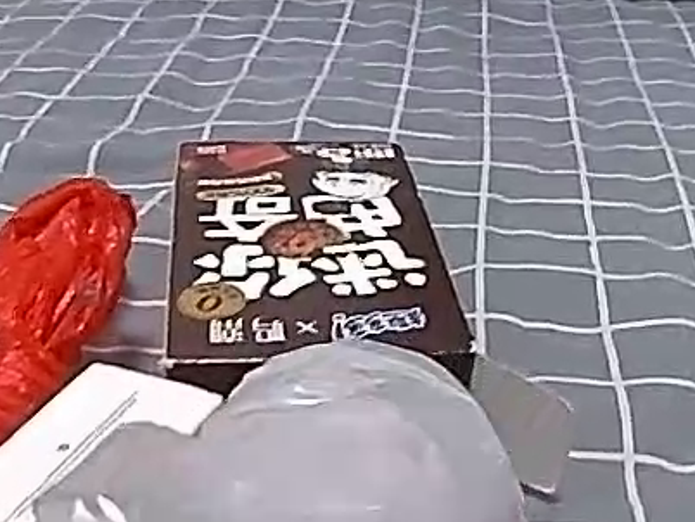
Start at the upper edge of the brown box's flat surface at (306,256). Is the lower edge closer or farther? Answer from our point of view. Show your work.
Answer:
Normal (right, down, forward): (0.04, -0.86, -0.51)
Result: closer
